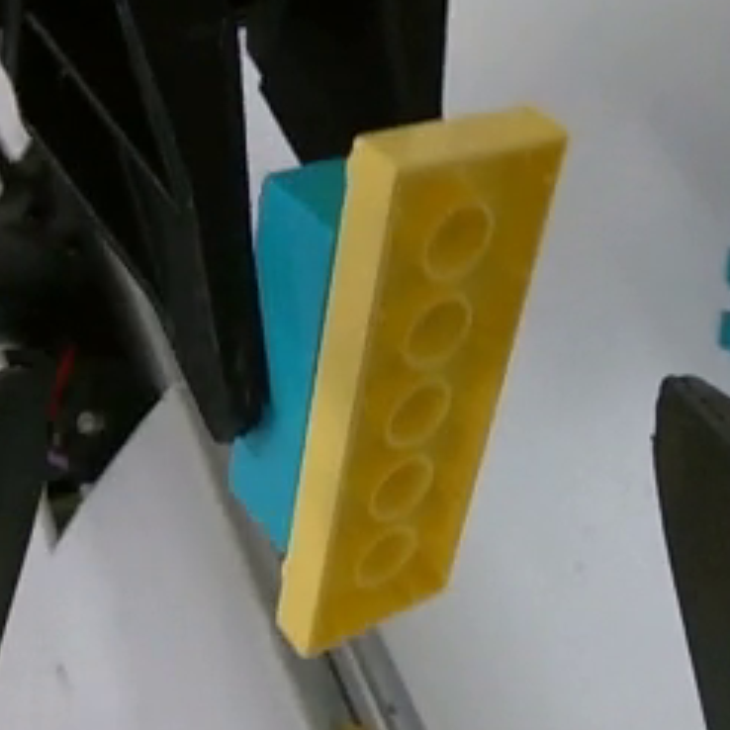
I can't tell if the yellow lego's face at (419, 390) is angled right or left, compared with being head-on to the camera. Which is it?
right
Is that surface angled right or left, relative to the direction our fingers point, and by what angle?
32 degrees right
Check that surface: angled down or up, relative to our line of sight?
down
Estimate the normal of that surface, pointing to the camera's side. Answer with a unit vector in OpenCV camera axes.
x=0.49, y=0.55, z=-0.67
